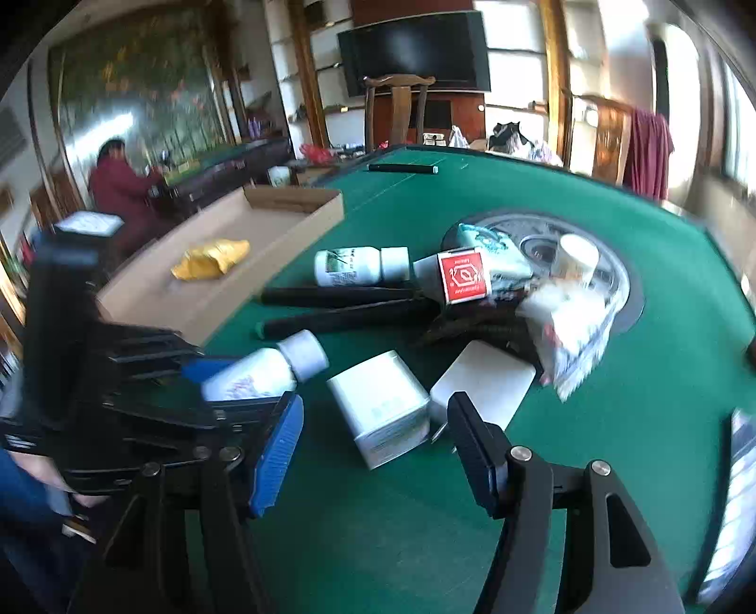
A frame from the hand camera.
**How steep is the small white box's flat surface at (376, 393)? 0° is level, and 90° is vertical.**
3°

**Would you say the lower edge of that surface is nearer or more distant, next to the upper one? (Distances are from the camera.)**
nearer

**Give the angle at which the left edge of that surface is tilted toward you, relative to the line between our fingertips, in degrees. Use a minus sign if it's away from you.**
-5

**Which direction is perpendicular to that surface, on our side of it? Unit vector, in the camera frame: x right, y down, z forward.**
(-0.07, -0.74, -0.67)

